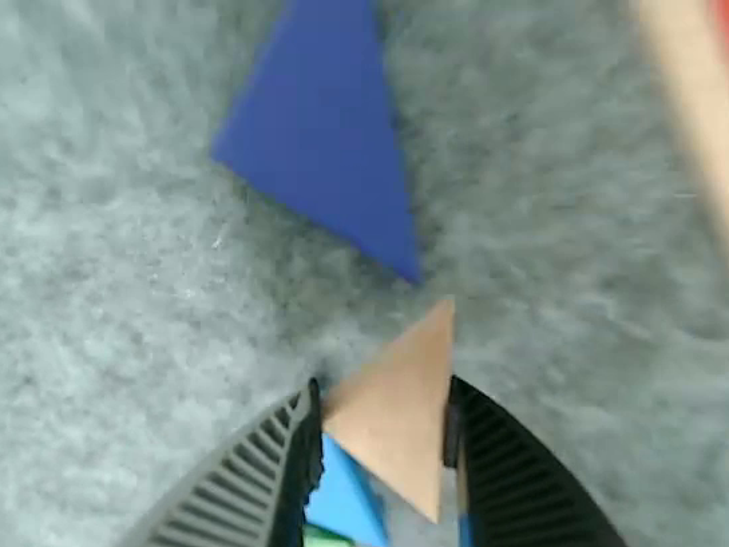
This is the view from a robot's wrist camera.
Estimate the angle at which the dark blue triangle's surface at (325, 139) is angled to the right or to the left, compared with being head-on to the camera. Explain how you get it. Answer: Normal (right, down, forward): x=-0.02, y=0.30, z=-0.95
Result: 4° to the left.
